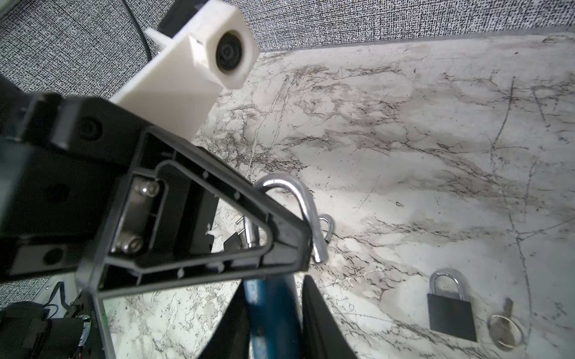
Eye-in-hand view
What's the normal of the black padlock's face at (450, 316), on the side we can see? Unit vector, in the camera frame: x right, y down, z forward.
[-0.41, -0.52, -0.75]
